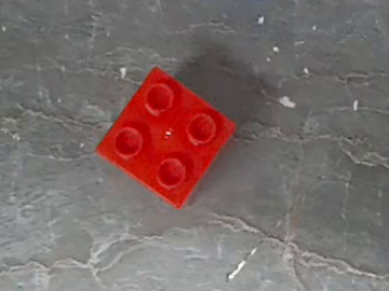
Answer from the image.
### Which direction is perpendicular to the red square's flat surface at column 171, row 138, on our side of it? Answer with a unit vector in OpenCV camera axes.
[-0.09, -0.05, -0.99]

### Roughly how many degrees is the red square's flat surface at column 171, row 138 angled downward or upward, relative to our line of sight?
upward by 3°

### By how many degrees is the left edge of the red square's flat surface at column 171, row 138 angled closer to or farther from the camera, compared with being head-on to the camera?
farther from the camera by 7°

